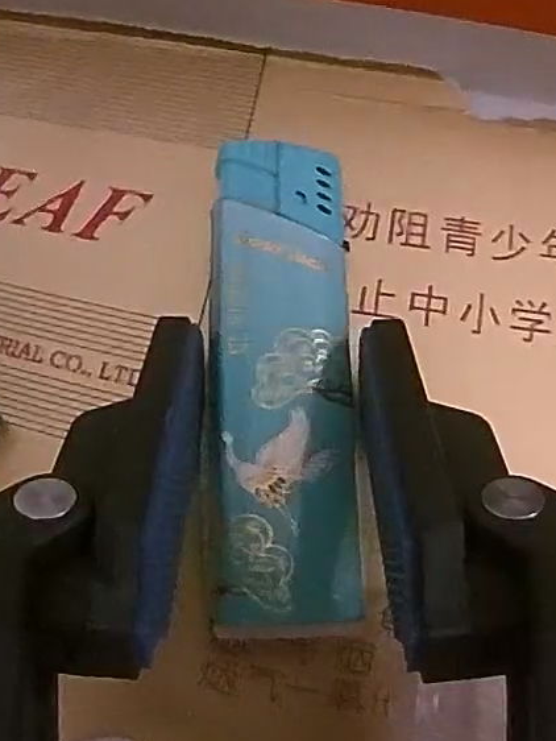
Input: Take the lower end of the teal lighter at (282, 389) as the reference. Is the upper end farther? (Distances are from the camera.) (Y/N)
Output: Y
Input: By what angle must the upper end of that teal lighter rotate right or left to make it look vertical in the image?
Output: turn it 2 degrees right
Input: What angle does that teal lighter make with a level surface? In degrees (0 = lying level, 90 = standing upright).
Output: 1 degree
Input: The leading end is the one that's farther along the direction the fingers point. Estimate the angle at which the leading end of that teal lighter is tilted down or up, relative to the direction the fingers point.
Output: 42 degrees up
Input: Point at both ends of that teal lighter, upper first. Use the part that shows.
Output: (273, 138) and (292, 637)
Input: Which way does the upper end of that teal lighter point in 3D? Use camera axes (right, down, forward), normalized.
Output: (-0.03, -0.96, 0.28)
